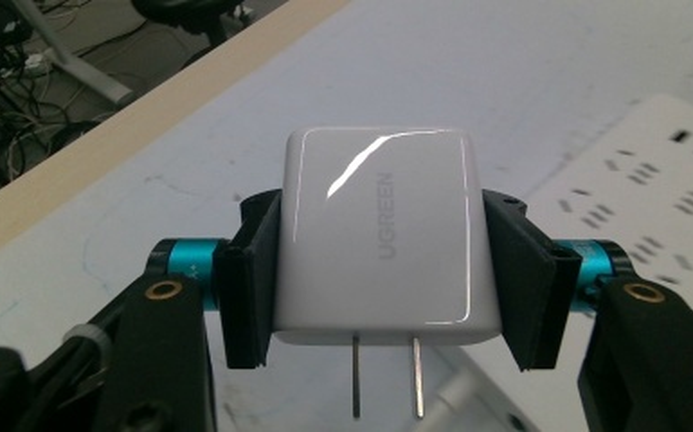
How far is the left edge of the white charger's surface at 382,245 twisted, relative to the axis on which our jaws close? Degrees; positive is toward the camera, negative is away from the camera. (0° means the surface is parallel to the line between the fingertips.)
-4
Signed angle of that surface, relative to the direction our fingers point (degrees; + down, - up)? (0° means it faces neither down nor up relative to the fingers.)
-40
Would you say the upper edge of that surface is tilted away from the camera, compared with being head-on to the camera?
Yes.
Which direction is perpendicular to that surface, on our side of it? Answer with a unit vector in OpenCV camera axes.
[-0.07, -0.38, -0.92]
